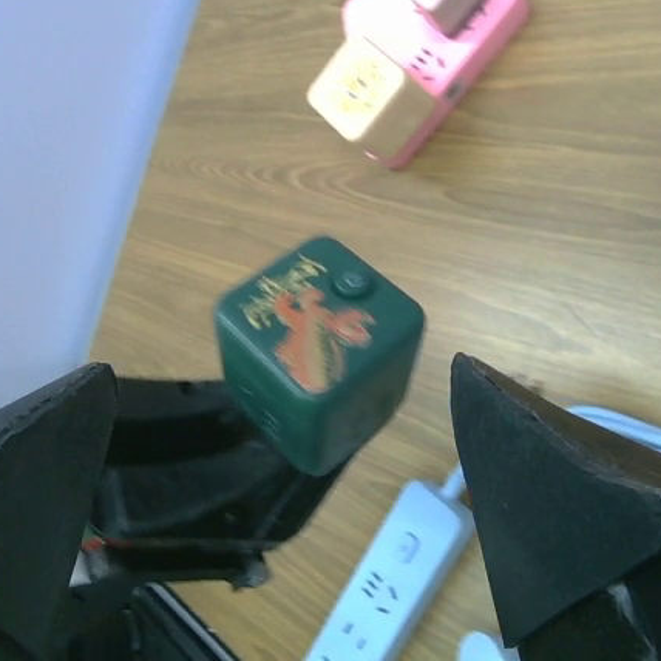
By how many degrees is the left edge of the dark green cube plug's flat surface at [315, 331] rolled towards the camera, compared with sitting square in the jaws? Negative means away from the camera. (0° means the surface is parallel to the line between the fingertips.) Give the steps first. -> Normal (right, down, forward): x=0.04, y=-0.57, z=-0.82
Line between the fingertips: x=1.00, y=-0.01, z=0.04
Result: 1
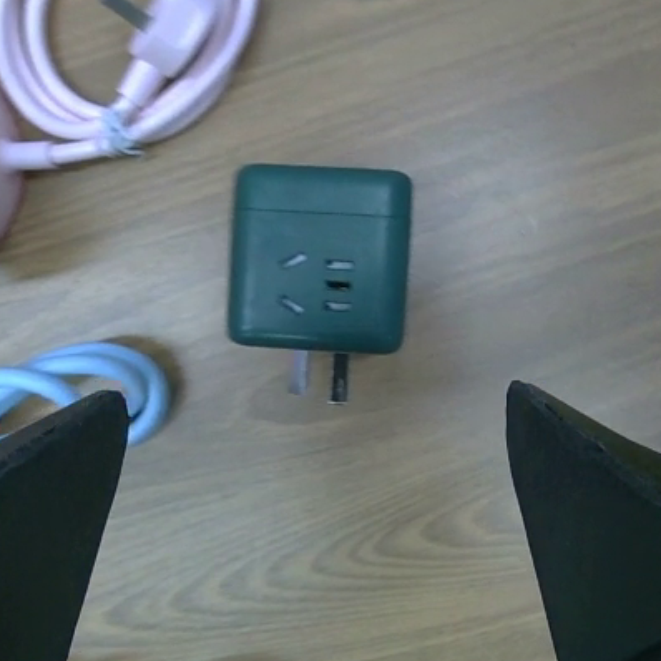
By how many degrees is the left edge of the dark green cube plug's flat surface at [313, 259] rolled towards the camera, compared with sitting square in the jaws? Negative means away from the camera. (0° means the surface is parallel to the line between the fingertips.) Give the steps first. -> Normal (right, down, forward): x=-0.05, y=0.05, z=-1.00
Line between the fingertips: x=1.00, y=-0.01, z=-0.02
Result: -2
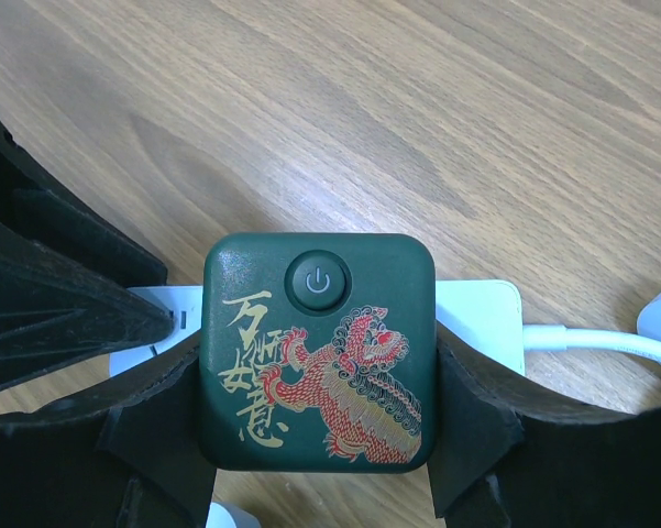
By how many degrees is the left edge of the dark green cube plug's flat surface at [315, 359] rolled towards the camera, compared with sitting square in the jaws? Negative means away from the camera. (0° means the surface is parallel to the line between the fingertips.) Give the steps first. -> Normal (right, down, forward): x=-0.02, y=-0.21, z=-0.98
Line between the fingertips: x=1.00, y=-0.01, z=-0.03
Result: 1
